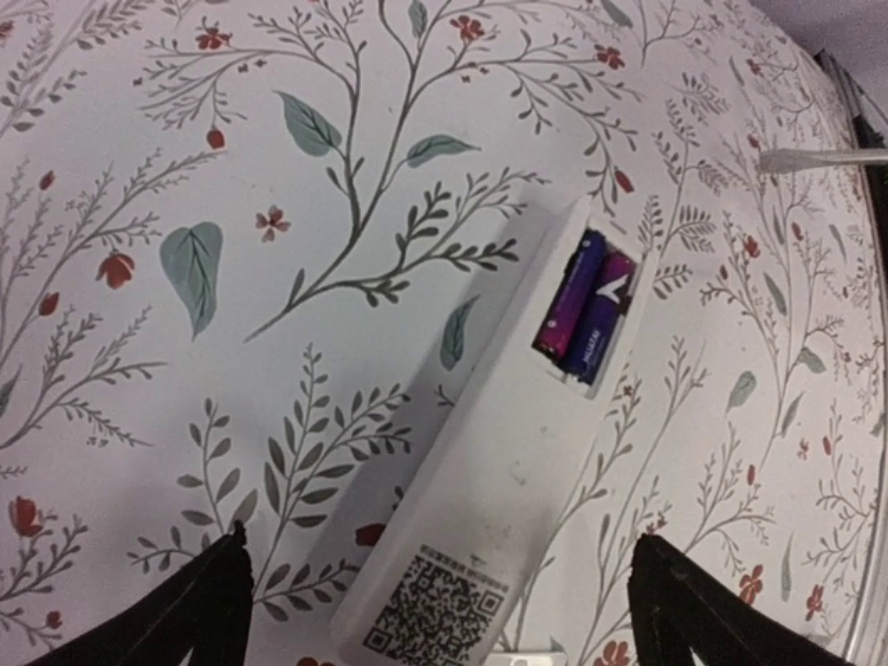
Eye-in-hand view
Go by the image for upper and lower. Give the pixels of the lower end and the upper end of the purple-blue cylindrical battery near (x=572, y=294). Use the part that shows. (x=544, y=356) and (x=598, y=232)
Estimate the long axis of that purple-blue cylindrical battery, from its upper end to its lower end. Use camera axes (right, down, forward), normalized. x=-0.46, y=0.81, z=-0.36
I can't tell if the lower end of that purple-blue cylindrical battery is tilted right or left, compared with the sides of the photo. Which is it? left
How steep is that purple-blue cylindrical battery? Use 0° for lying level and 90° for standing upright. 1°
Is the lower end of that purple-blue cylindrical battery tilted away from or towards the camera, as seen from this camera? towards
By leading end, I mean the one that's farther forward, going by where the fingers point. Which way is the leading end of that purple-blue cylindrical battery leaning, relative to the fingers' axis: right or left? right
